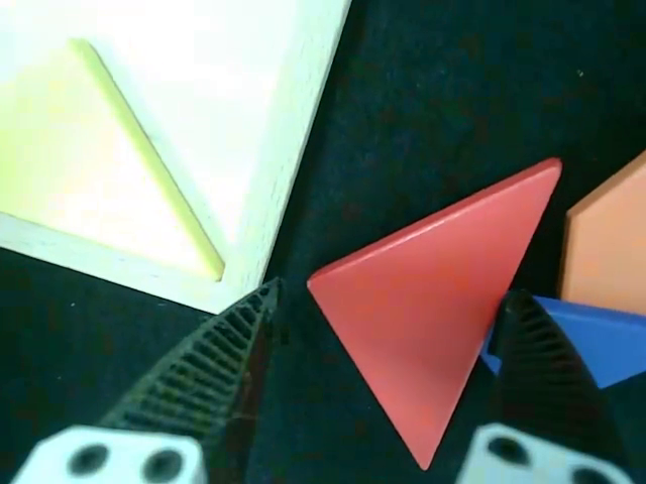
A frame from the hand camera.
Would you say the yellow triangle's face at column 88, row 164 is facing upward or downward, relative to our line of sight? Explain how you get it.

Normal (right, down, forward): (-0.04, 0.31, -0.95)
Result: Down

